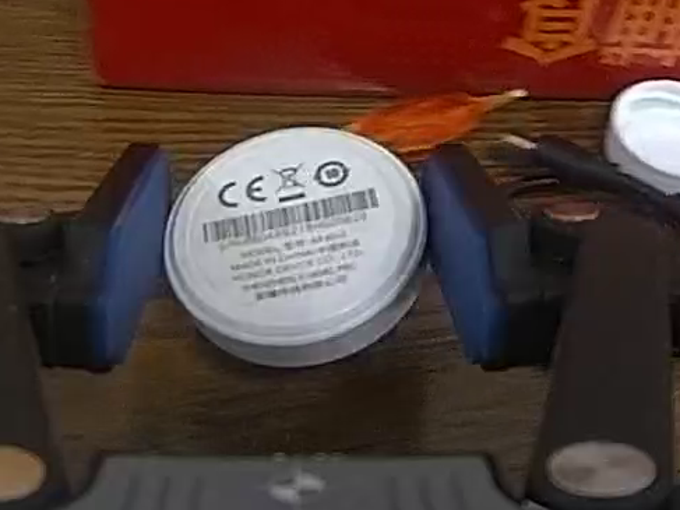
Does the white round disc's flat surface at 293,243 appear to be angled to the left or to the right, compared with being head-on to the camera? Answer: to the left
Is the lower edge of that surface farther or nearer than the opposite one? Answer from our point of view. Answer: nearer
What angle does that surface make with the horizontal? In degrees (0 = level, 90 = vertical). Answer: 15 degrees
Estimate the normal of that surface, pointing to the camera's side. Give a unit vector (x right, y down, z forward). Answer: [-0.15, -0.55, -0.82]
